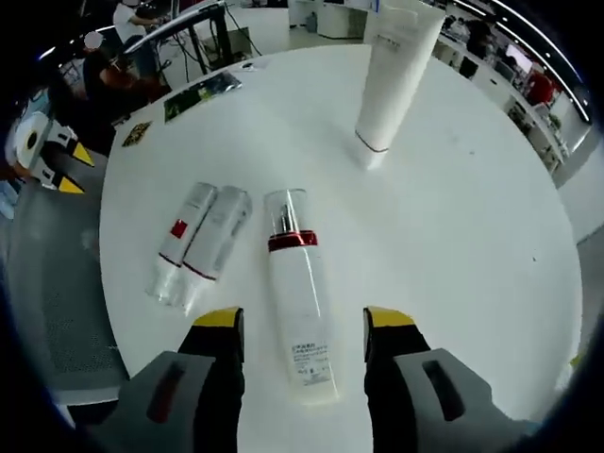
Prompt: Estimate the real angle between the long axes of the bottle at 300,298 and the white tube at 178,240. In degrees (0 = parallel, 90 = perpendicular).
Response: 27°

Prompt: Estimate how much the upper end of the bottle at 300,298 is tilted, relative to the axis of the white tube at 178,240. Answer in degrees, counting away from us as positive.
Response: 2

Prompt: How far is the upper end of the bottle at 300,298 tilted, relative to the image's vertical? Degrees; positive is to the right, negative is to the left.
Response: -7

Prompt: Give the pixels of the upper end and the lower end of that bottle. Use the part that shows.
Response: 288,189 and 314,404

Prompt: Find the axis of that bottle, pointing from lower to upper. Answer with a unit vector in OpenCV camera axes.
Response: (-0.11, -0.93, 0.36)

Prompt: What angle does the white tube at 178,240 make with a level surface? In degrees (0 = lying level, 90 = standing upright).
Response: 2°

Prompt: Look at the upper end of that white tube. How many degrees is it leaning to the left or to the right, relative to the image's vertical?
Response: 24° right

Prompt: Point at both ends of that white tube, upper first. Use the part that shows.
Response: 208,182 and 156,300

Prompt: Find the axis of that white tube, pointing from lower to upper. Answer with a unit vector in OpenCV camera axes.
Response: (0.34, -0.89, 0.30)

